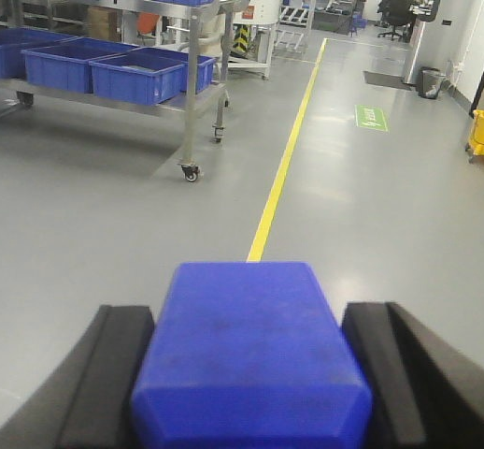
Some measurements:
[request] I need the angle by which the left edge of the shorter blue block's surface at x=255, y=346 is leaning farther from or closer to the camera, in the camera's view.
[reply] closer by 3°
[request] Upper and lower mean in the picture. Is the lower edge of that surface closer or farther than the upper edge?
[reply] closer
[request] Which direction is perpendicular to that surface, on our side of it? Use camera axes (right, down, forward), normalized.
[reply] [0.02, -0.90, -0.44]
